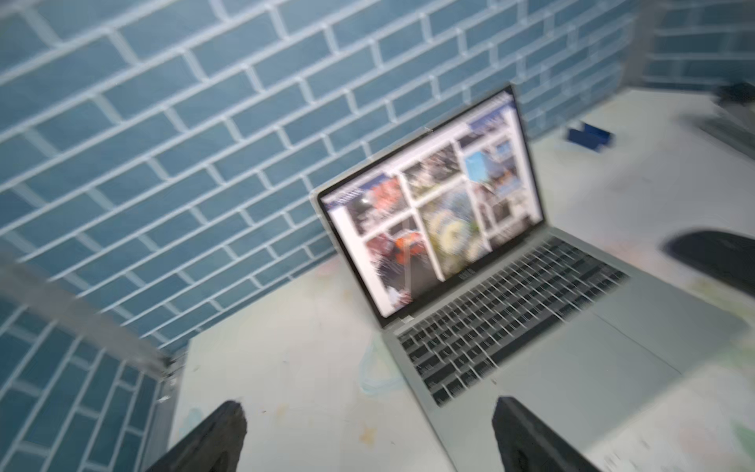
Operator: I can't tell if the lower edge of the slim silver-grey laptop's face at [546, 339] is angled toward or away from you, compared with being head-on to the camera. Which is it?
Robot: toward me
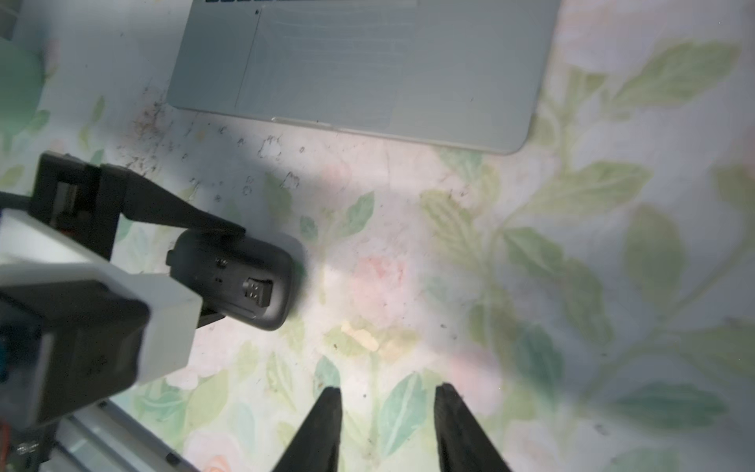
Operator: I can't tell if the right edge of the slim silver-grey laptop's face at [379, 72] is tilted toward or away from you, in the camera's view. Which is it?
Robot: toward me
